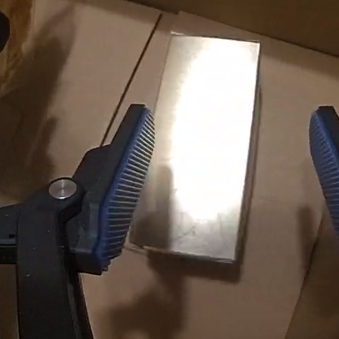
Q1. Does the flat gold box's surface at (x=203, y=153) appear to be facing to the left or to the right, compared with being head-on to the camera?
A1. left

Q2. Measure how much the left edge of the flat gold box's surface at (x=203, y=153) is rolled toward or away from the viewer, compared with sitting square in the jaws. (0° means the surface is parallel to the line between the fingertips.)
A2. 5 deg away

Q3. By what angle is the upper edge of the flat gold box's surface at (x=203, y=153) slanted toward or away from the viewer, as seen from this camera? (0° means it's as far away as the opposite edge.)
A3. 14 deg away

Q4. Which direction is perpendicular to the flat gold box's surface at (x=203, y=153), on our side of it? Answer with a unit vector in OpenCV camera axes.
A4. x=-0.23, y=-0.20, z=-0.95

